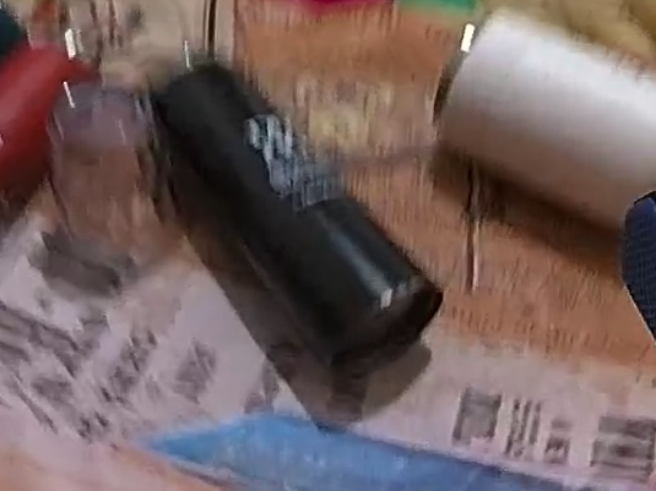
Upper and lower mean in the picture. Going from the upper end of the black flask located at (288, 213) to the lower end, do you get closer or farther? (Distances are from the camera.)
Closer.
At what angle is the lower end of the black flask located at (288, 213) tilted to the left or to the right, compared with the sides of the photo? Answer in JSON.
{"direction": "right", "degrees": 37}
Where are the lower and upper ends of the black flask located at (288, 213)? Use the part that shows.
(396, 355) and (184, 68)
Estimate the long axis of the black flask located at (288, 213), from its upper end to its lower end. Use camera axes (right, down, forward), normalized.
(0.54, 0.72, -0.43)
